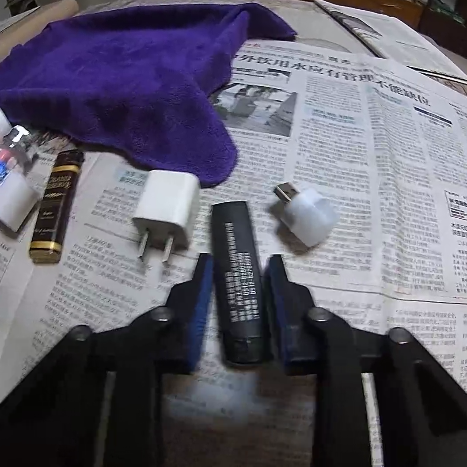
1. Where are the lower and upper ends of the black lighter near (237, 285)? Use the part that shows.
(248, 367) and (228, 201)
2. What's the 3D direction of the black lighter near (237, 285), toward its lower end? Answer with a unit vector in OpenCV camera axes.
[0.10, 0.88, -0.46]
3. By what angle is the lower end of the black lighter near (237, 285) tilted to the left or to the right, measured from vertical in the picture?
To the right by 7 degrees
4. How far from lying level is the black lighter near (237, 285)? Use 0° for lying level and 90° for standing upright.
1 degree
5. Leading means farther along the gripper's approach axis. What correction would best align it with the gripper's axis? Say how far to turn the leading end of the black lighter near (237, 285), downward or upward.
Turn it downward by 40 degrees
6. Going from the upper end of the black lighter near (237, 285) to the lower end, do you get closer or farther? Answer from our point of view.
Closer
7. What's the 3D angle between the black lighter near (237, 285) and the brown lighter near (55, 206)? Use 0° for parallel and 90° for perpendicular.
2 degrees
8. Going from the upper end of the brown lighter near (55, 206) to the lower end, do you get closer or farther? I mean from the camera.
Closer
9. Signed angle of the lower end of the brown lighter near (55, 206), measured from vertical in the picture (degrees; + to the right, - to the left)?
-14
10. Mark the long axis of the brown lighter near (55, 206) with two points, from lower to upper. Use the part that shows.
(43, 266) and (72, 147)
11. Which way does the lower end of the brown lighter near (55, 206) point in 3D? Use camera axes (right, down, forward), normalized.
[0.12, 0.89, -0.43]
